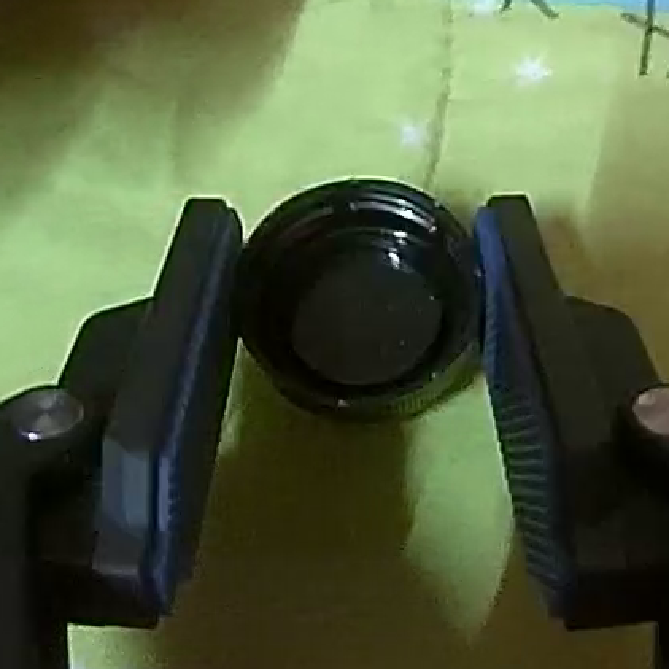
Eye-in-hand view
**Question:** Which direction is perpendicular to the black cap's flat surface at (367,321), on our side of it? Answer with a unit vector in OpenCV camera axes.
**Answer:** x=-0.07, y=0.03, z=-1.00

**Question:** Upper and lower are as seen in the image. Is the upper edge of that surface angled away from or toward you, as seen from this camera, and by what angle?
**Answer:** toward by 1 deg

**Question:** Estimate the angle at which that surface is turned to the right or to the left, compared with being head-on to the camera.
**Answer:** left by 2 deg

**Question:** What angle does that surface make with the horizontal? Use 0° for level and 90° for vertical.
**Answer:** 22 deg

